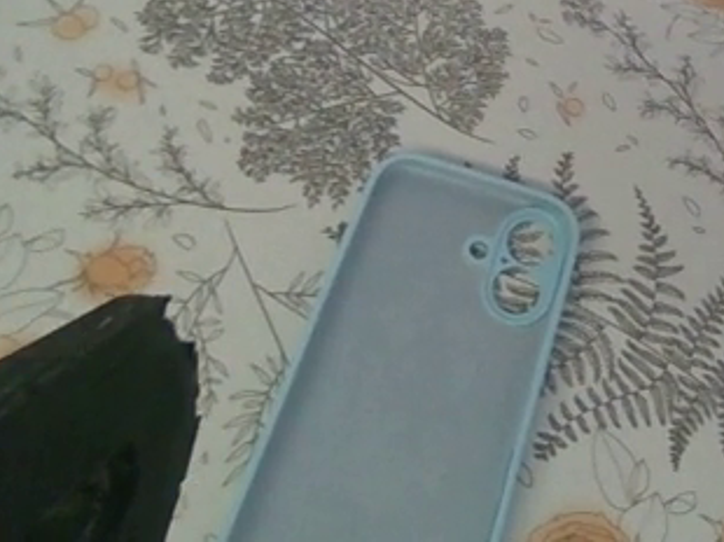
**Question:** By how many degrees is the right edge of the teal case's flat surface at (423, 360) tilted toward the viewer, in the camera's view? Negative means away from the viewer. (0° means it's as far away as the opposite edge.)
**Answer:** -3

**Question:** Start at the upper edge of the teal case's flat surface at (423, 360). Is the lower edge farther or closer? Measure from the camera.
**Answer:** closer

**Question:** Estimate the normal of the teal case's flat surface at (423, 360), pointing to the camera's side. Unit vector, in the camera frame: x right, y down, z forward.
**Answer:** [0.01, -0.28, -0.96]

